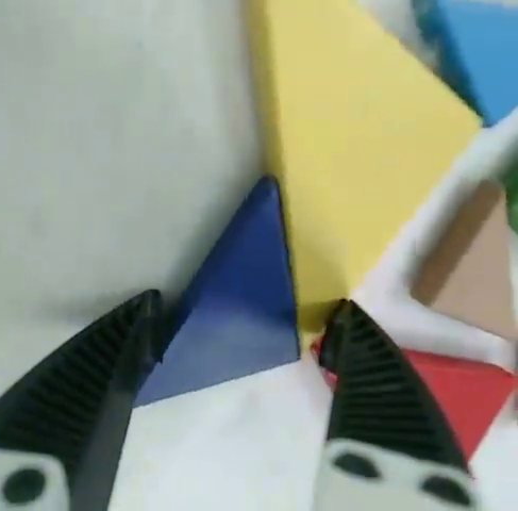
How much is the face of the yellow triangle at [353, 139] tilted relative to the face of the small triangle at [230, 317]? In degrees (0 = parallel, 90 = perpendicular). 5 deg
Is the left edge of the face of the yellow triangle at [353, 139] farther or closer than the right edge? closer
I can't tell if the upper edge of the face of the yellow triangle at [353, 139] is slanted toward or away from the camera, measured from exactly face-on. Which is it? toward the camera
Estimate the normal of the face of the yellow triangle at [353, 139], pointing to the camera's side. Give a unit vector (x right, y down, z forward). (0.32, 0.35, -0.88)
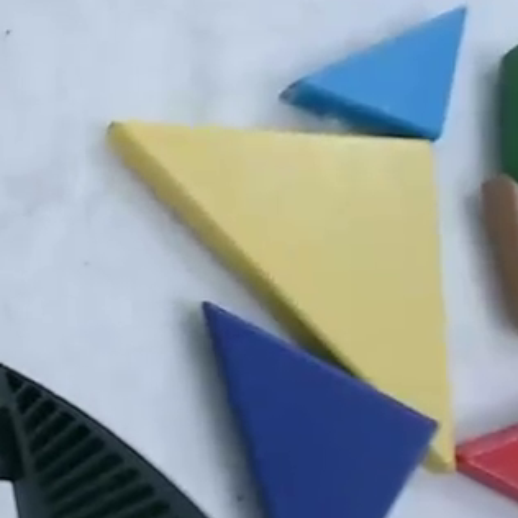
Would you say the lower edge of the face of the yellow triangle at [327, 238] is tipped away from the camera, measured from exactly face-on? no
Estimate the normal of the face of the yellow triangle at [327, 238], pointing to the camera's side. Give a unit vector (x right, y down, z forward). (0.35, -0.24, -0.90)
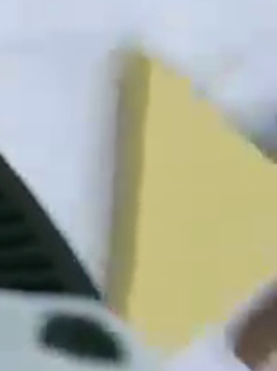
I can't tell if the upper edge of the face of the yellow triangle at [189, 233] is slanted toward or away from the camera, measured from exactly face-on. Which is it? toward the camera
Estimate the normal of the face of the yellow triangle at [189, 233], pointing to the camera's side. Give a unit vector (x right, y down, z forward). (0.43, 0.49, -0.76)
